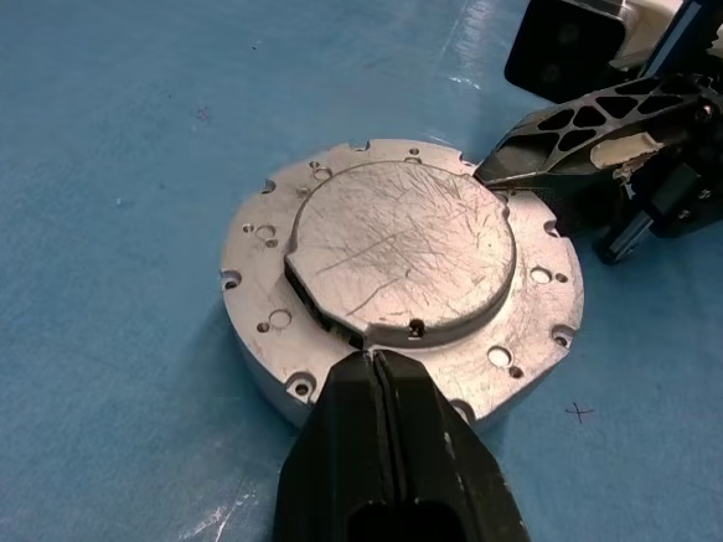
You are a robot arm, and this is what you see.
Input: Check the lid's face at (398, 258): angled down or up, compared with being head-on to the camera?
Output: up
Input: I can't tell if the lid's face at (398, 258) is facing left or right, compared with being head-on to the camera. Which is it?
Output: right
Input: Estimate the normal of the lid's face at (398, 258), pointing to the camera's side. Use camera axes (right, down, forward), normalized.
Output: [0.14, -0.63, -0.76]
